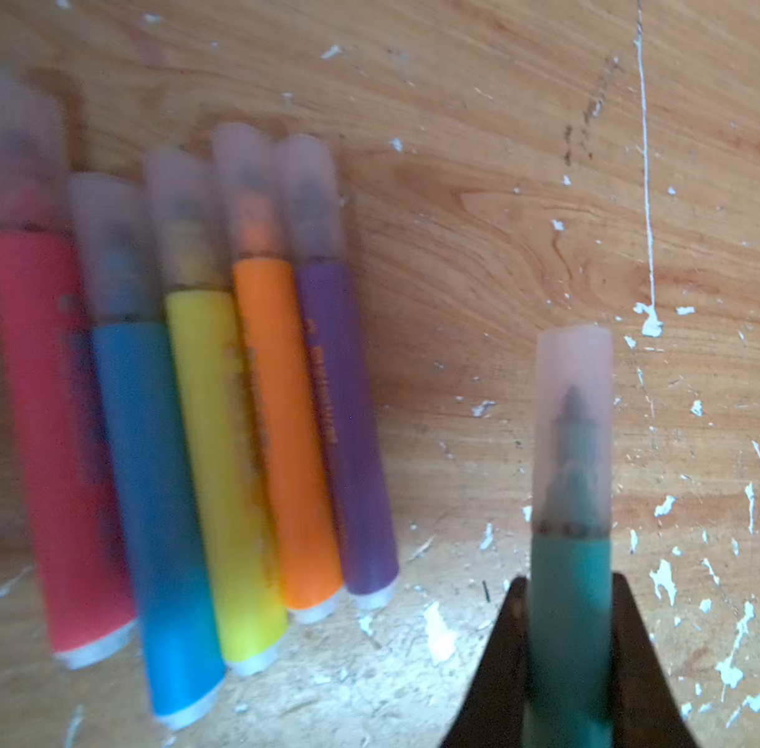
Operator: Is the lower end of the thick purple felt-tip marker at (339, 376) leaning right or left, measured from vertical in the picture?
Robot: Right.
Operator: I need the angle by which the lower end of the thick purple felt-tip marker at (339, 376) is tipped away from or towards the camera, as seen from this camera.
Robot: 2 deg towards the camera.
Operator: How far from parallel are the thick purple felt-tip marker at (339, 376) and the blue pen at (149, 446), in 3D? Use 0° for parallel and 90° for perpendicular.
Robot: 0 deg.
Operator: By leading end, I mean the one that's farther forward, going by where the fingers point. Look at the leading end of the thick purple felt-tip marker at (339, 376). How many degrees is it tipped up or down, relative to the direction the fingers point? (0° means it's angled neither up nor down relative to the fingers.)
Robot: 64 deg up.
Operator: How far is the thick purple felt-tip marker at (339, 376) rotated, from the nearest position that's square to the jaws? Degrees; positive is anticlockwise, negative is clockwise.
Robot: 11
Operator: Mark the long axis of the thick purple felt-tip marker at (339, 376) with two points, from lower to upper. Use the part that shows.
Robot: (379, 607) and (298, 134)
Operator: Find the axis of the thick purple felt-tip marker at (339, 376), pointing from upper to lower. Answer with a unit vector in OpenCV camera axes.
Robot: x=0.17, y=0.99, z=-0.02
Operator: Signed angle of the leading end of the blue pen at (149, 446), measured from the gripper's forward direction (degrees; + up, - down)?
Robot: 64
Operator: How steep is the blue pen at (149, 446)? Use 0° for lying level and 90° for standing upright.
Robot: 1 deg.
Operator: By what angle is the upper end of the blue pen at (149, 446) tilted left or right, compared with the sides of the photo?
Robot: 10 deg left.
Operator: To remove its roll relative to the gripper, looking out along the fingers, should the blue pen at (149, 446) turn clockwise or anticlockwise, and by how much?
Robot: Turn it 11 deg clockwise.
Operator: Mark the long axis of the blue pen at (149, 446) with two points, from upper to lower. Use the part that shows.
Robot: (103, 174) and (195, 720)
